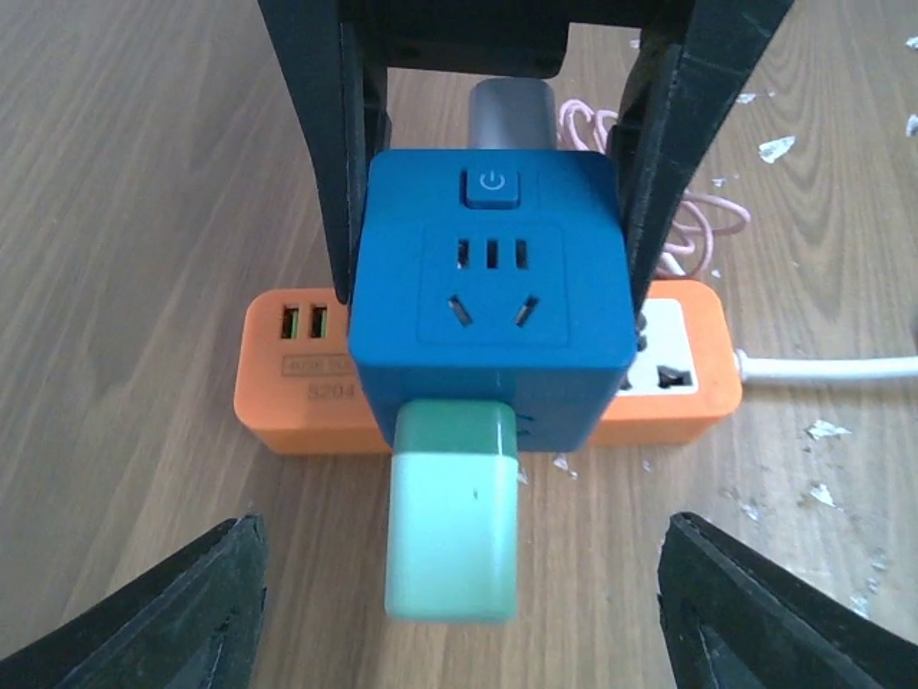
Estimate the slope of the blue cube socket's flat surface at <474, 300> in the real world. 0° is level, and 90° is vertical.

2°

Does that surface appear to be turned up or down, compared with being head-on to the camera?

Up

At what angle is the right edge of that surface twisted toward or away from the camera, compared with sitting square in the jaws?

0°

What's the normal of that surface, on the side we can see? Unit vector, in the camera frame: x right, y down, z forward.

[-0.01, -0.46, -0.89]

